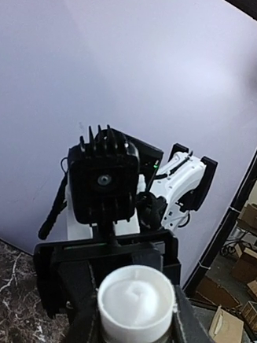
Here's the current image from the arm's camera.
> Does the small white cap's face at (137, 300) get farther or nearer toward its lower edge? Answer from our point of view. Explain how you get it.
Normal (right, down, forward): x=0.01, y=-0.61, z=-0.79
Result: Nearer
